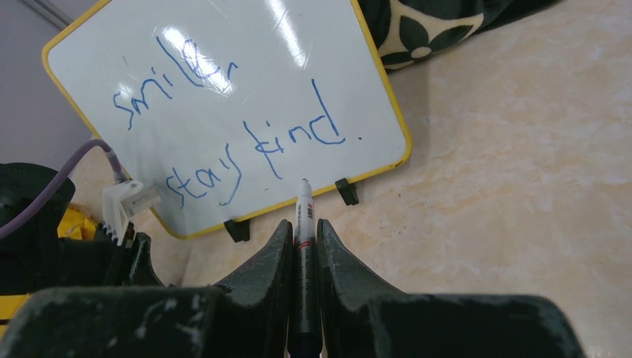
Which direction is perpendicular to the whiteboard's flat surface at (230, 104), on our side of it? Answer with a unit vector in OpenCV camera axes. (-0.19, 0.45, -0.87)
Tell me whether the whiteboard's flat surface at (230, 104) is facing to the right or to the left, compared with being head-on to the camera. left
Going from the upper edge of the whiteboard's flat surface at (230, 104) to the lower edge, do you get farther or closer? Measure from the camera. farther
